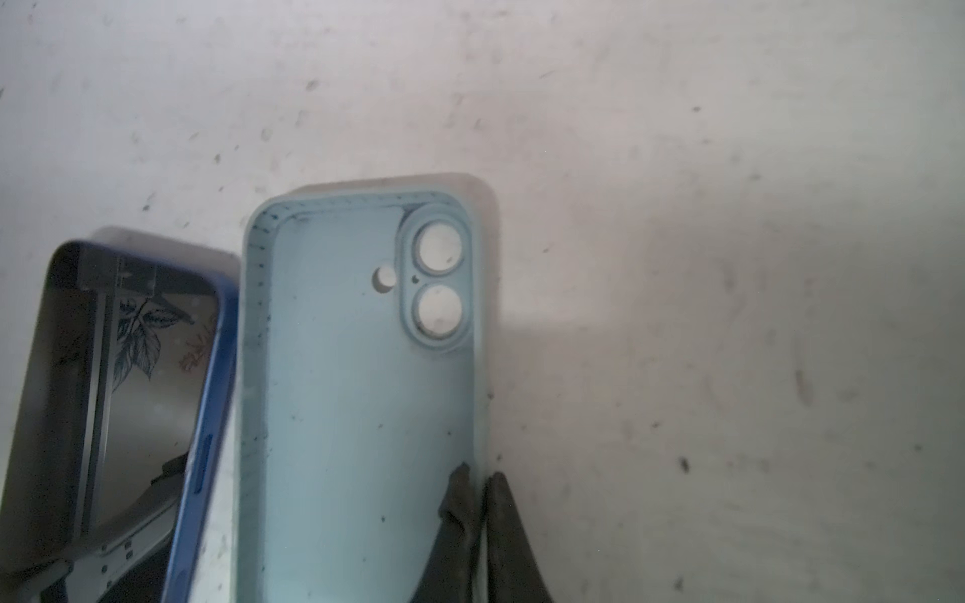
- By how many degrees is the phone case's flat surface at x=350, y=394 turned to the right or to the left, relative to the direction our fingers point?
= left by 11°
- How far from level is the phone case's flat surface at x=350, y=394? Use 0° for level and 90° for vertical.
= 1°
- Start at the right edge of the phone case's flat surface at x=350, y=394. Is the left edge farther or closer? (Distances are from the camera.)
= farther
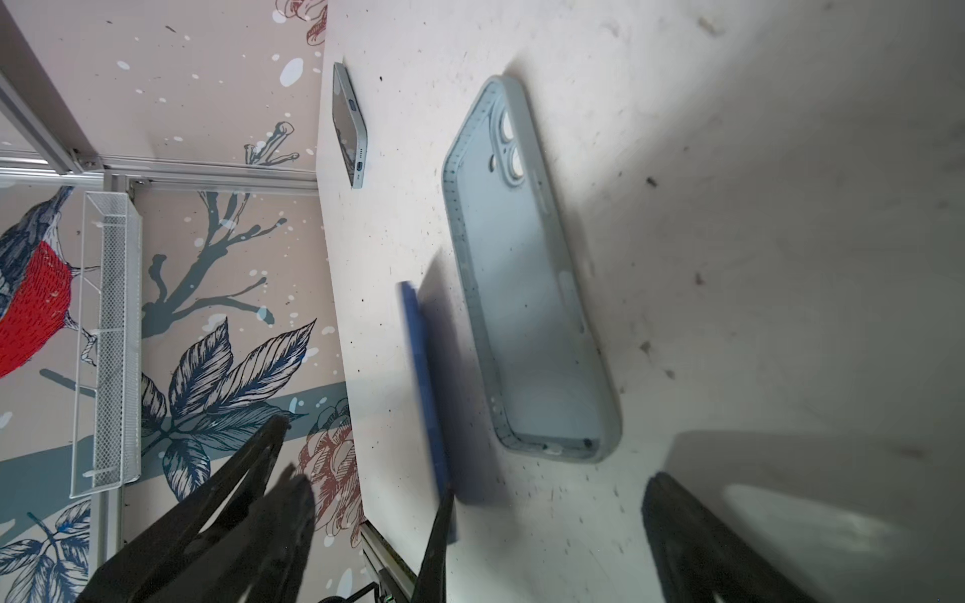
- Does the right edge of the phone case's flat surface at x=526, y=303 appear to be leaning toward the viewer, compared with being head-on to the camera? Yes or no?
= yes
